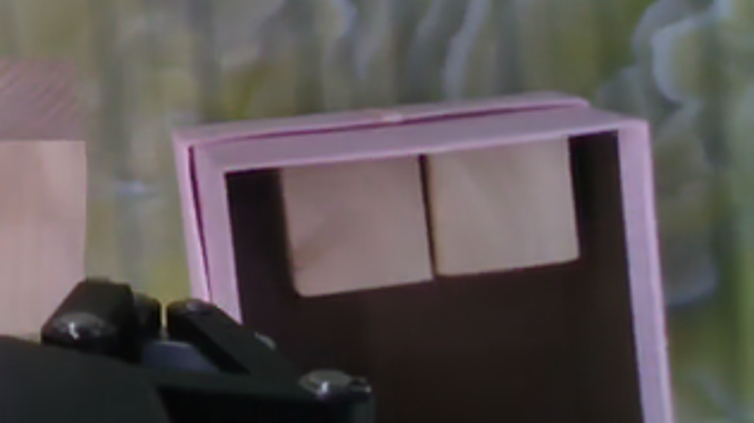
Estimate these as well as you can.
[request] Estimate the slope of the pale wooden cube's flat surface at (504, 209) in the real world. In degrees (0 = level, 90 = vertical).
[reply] 5 degrees
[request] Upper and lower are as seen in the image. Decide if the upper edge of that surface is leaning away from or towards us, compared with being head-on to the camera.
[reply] towards
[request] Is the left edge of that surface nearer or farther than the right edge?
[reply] nearer
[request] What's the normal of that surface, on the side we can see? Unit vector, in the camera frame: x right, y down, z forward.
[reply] (0.35, 0.31, -0.89)
